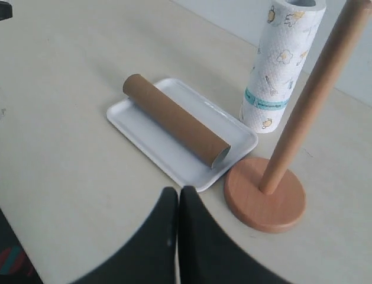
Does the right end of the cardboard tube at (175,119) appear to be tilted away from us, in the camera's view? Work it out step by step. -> Ends: right (222,160); left (127,78)
Axis, left to right (right, down, forward): (0.69, 0.61, -0.39)
Result: no
